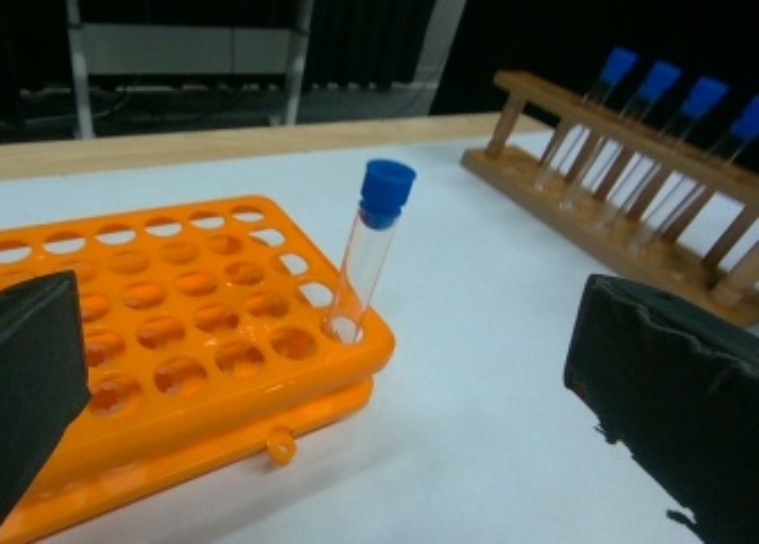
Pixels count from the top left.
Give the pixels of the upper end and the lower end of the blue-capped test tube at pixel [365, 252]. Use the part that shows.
[395, 162] and [337, 340]
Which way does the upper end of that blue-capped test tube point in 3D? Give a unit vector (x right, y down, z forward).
(0.27, -0.76, -0.59)
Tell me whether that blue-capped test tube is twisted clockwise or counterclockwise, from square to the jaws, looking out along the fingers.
Clockwise
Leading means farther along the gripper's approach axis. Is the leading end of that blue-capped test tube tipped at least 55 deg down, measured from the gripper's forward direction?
Yes
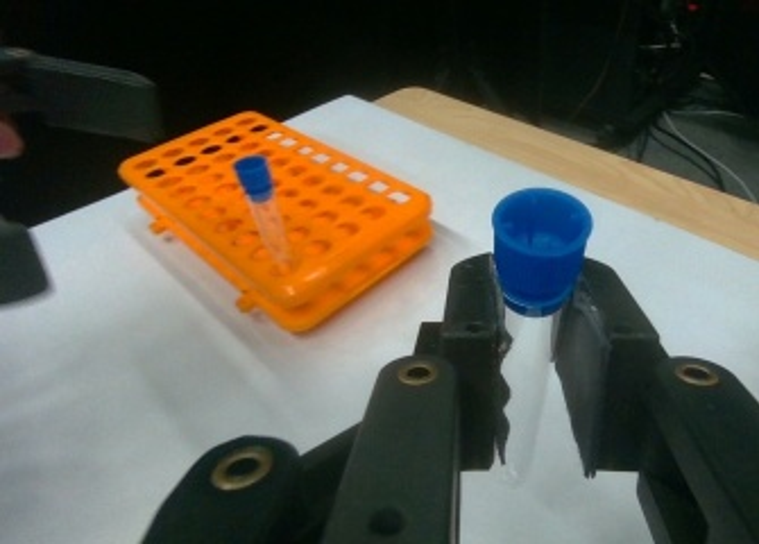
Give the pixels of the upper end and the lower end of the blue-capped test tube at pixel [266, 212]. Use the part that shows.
[248, 157] and [283, 266]
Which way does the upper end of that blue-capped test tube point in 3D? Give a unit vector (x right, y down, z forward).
(-0.09, -0.70, -0.71)
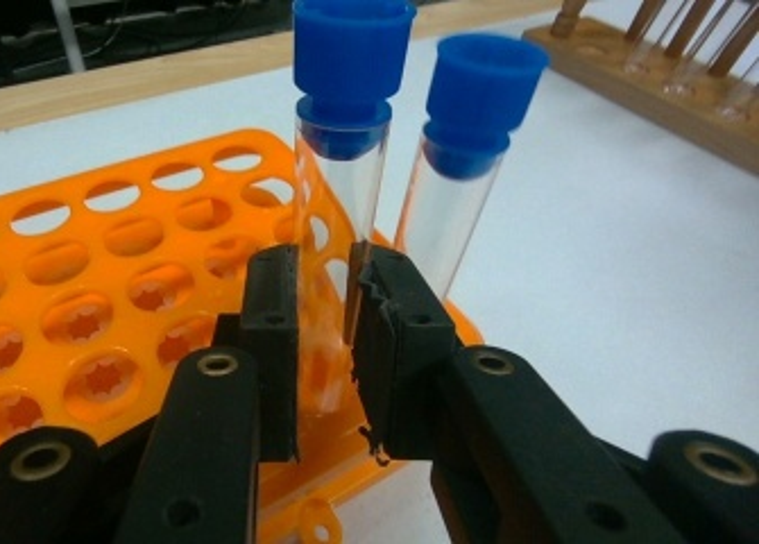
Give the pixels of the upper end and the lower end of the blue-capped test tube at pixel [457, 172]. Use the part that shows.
[503, 36] and [416, 290]
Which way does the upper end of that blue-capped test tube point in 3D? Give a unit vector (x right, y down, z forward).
(0.15, -0.64, -0.76)
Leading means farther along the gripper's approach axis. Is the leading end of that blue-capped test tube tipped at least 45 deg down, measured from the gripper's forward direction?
Yes
